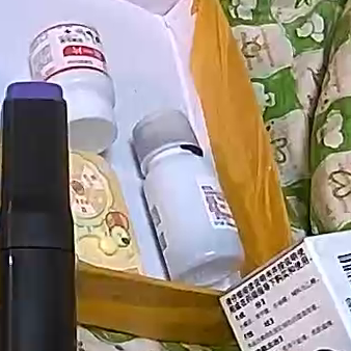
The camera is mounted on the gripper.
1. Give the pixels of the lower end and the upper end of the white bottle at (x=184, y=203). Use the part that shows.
(x=214, y=293) and (x=152, y=113)
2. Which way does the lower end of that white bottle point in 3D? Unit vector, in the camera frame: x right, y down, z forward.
x=0.29, y=0.82, z=-0.50
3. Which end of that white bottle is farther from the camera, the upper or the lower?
The upper end
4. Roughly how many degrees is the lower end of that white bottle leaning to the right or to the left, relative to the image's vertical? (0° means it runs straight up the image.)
19° to the right
